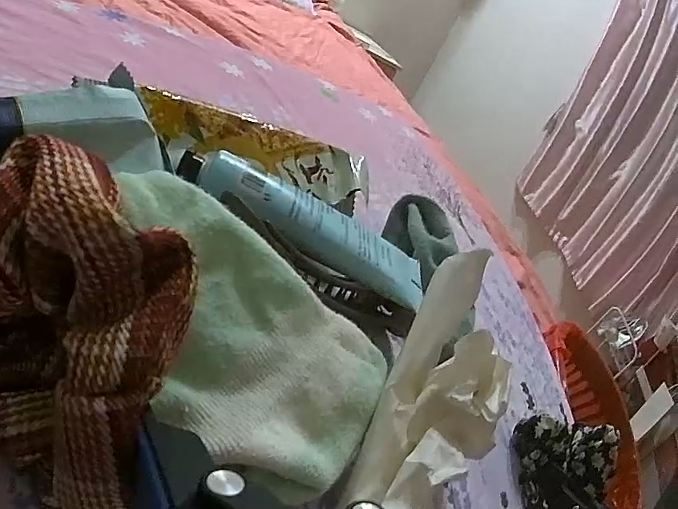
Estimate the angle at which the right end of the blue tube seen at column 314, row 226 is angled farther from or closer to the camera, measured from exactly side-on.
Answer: 16 degrees farther
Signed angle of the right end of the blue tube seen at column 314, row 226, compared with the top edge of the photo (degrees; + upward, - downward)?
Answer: -33
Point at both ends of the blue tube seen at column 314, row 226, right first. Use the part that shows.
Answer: column 421, row 301 and column 200, row 159
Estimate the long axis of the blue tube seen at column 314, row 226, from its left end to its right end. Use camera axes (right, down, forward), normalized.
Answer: [0.81, 0.49, 0.32]
